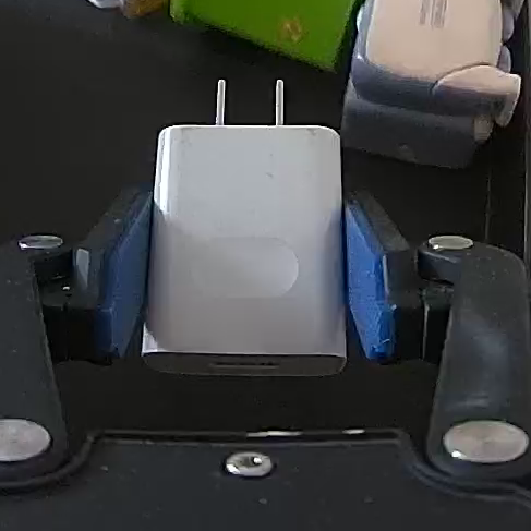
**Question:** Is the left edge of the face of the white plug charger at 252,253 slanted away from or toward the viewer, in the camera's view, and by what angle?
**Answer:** 0°.

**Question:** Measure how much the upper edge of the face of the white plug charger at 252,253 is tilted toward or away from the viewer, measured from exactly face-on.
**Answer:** Away from the viewer by 21°.

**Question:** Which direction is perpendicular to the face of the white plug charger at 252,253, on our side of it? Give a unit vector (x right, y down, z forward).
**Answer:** (0.01, -0.35, -0.94)

